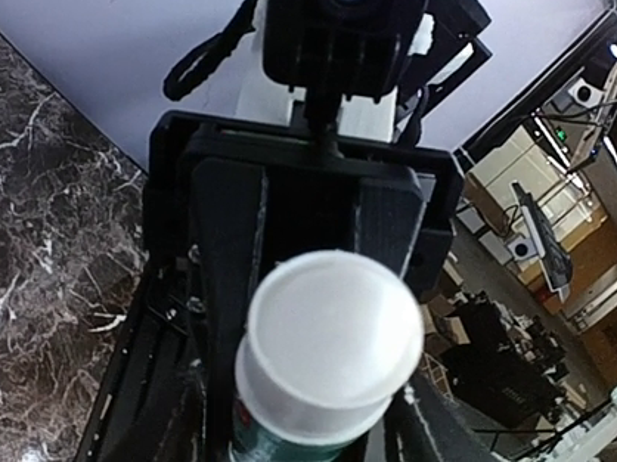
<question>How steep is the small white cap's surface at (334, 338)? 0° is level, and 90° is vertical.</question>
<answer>59°</answer>
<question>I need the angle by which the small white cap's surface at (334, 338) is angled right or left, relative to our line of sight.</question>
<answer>4° right</answer>
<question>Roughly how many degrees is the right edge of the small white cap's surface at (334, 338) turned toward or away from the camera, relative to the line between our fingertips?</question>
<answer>0°</answer>
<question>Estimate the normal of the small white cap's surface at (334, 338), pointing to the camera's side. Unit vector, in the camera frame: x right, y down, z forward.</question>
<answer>x=0.03, y=-0.33, z=-0.94</answer>
